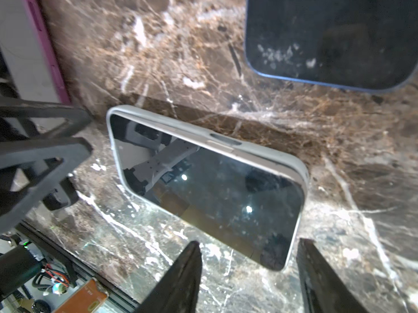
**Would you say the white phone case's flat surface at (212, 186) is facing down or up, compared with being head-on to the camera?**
down

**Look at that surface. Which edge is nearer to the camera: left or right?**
the right edge

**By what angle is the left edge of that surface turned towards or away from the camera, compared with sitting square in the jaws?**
24° away from the camera

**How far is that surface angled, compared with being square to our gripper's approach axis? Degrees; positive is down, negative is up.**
-3

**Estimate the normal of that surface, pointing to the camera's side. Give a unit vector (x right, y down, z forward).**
x=-0.57, y=0.42, z=-0.71

